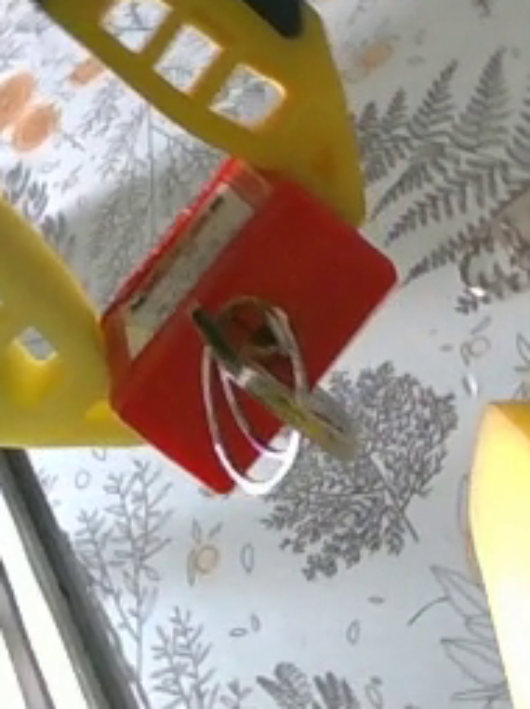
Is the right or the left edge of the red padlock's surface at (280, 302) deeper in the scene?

the right edge

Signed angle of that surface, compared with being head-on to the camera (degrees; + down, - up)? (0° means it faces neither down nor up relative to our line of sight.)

14

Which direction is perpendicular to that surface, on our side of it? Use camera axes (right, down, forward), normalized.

(0.15, 0.28, -0.95)

